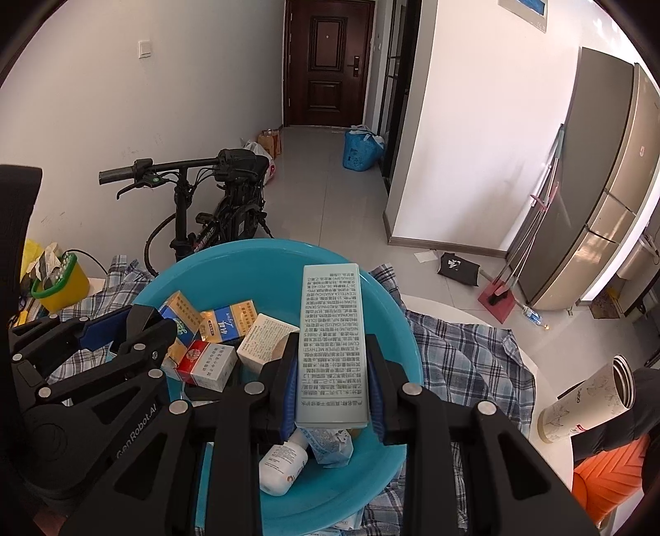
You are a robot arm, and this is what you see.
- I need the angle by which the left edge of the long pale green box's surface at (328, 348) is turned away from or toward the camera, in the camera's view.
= 4° away.
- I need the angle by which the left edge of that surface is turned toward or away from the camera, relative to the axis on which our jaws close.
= 4° away.
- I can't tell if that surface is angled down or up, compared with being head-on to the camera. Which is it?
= Up.
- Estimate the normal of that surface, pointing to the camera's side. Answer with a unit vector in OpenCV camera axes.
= (-0.05, -0.63, -0.78)
